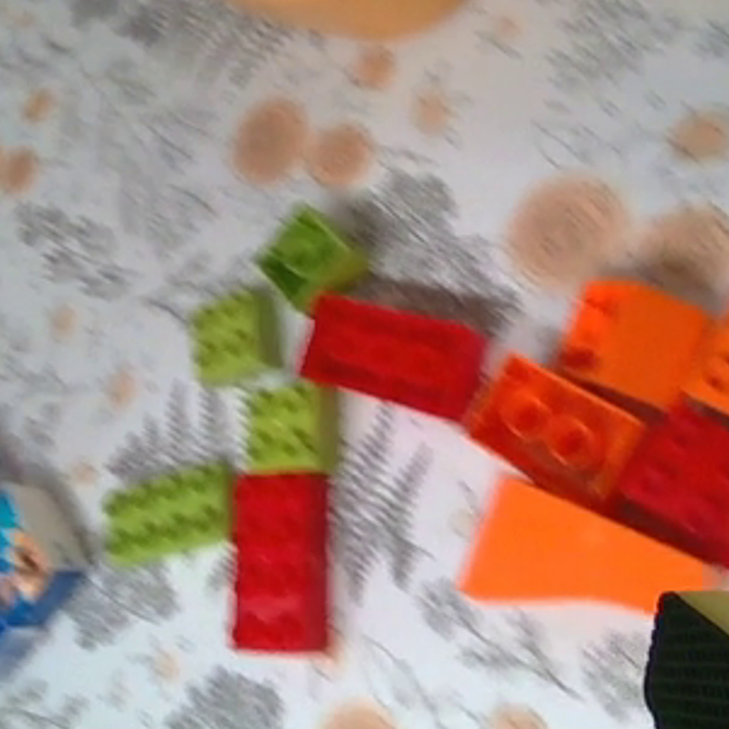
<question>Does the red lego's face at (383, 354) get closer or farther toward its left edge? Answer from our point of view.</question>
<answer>Farther.</answer>
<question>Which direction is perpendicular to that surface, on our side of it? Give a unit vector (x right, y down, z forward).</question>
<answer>[-0.52, -0.14, -0.84]</answer>
